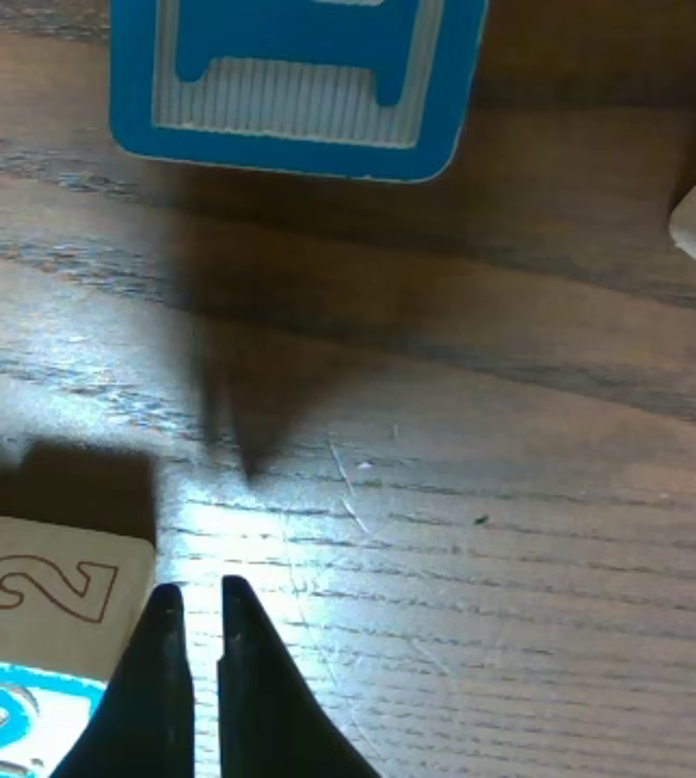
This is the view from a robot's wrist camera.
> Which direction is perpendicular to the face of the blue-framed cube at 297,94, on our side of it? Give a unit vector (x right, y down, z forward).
(0.08, 0.42, -0.90)
